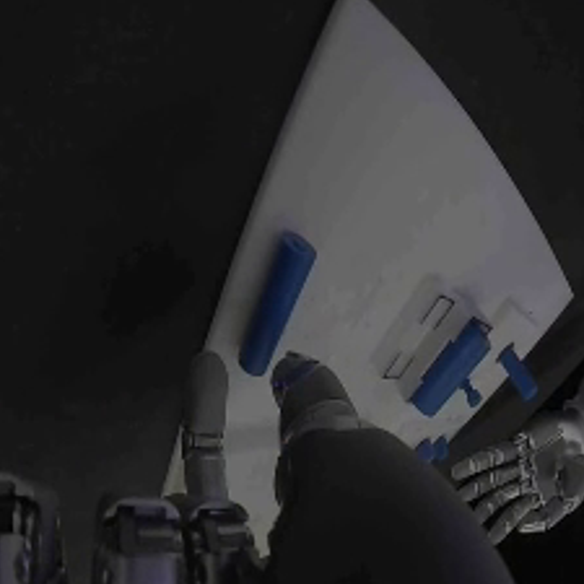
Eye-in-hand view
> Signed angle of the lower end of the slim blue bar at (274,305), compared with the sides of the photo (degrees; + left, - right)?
22
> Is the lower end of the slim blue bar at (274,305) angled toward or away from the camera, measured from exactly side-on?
Away from the camera.
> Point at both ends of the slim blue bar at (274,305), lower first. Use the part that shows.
(247,373) and (302,236)
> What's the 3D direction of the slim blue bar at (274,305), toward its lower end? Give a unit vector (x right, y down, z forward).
[-0.42, 0.81, 0.42]
